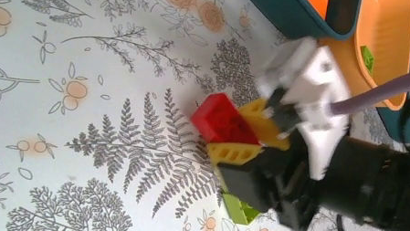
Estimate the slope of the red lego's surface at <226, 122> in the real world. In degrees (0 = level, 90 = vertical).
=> 5°
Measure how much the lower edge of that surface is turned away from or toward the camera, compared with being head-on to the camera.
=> toward by 4°
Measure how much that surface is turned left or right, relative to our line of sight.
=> right by 37°
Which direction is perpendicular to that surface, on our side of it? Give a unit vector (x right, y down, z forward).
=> (0.55, -0.08, -0.83)
